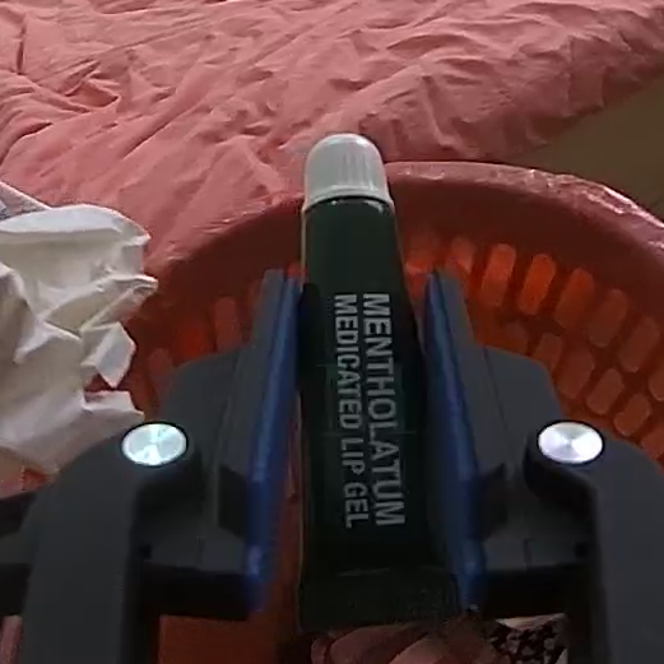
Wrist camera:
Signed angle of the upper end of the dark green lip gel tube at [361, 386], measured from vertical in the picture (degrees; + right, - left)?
-3

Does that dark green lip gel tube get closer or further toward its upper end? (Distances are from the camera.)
further

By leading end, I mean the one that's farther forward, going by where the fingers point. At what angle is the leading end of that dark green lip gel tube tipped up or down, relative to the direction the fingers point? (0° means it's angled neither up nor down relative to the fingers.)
up by 28°

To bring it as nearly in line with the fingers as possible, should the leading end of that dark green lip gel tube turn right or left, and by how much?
turn it right by 3°

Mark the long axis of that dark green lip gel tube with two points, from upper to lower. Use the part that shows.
[350, 134] and [374, 634]

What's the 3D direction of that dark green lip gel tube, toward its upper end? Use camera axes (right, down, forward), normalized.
[-0.02, -0.86, 0.52]

